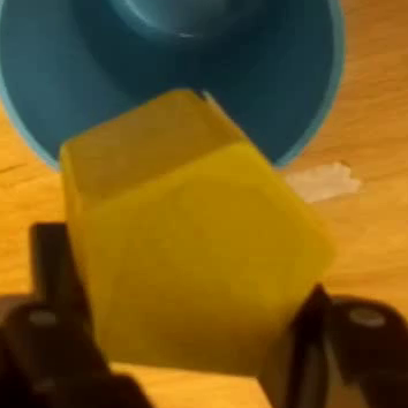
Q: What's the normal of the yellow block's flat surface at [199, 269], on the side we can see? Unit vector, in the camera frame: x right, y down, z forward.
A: x=0.19, y=0.31, z=-0.93
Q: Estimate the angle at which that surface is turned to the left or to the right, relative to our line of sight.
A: 11 deg right
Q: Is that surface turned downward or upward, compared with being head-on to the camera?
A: down
